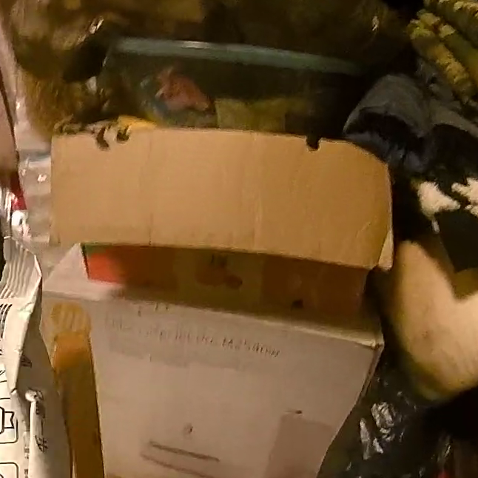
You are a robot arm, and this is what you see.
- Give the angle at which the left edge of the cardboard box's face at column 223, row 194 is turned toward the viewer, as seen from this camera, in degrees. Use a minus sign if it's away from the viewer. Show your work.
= Normal (right, down, forward): [-0.03, -0.08, -1.00]
Result: -4
